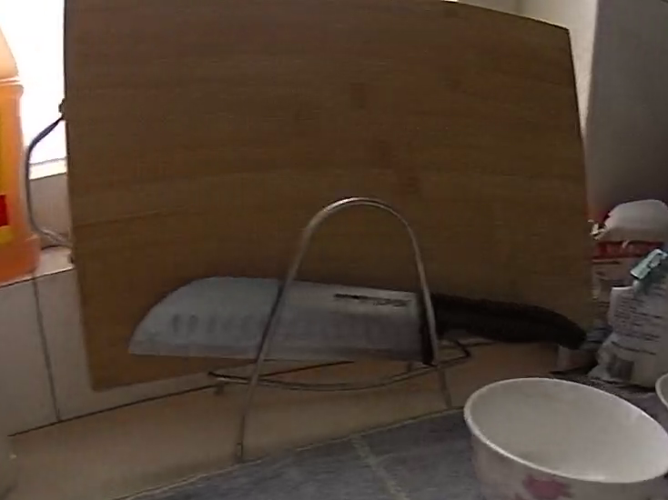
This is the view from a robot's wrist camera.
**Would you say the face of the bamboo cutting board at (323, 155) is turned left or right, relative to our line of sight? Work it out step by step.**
Normal (right, down, forward): x=0.37, y=-0.11, z=-0.92
Result: right

